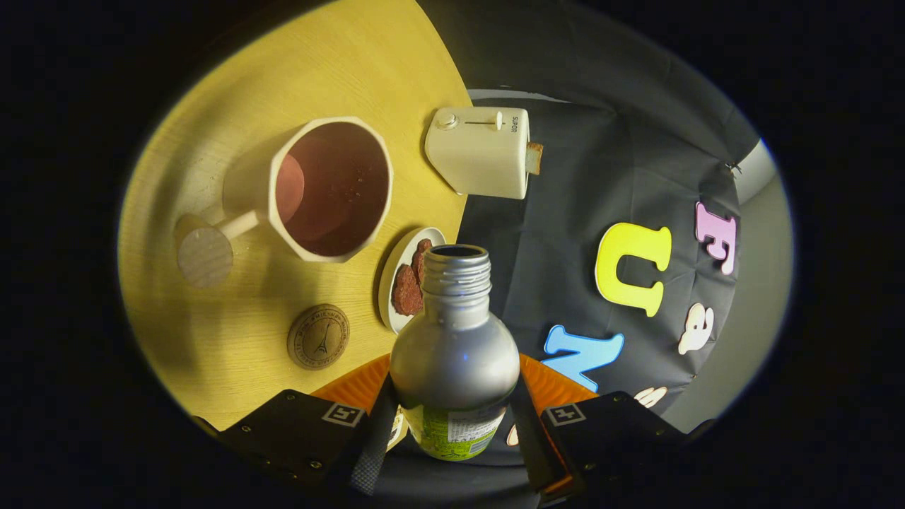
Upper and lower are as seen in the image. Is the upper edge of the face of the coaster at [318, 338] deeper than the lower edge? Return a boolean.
false
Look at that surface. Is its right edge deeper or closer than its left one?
deeper
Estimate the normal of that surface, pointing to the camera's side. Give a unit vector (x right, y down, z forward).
(0.93, 0.12, -0.33)
